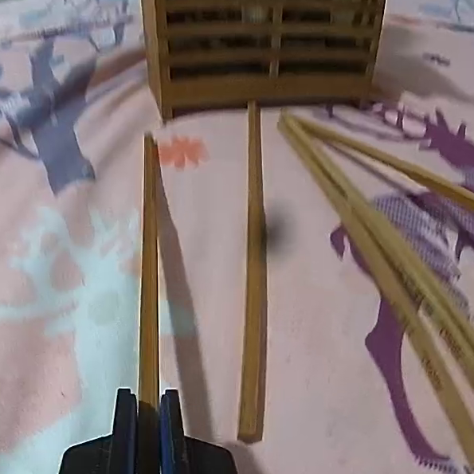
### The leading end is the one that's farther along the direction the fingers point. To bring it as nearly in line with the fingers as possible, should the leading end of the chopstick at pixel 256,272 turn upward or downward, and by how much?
Turn it 35° downward.

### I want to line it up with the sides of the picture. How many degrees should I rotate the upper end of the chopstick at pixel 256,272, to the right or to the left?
0°.

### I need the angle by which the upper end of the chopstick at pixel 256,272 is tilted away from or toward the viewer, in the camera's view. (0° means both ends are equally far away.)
49° away from the viewer.

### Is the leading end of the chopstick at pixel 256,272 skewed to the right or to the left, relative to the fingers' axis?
To the right.

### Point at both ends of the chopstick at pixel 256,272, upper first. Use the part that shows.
252,103 and 250,442

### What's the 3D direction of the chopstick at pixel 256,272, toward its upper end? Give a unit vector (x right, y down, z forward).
[0.03, -0.69, 0.72]

